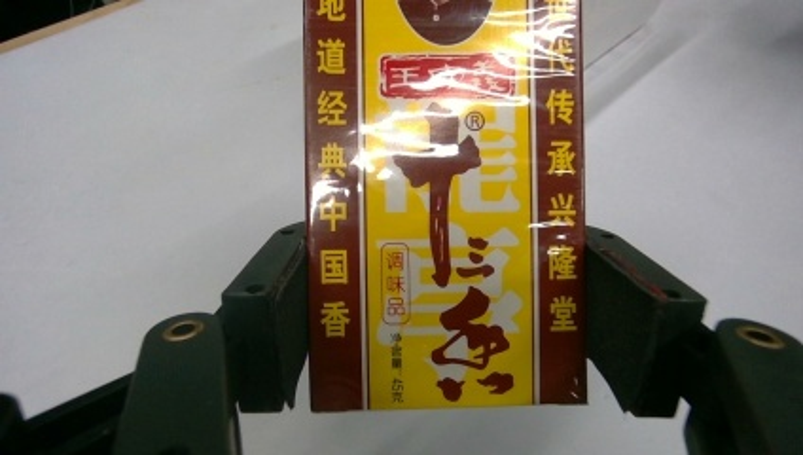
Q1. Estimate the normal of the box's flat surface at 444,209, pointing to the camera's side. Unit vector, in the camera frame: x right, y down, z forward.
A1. (0.00, -0.02, -1.00)

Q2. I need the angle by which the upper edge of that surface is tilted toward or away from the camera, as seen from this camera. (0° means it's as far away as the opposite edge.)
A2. away by 4°

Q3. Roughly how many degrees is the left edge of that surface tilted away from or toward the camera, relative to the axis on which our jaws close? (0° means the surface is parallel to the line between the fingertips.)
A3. 0°

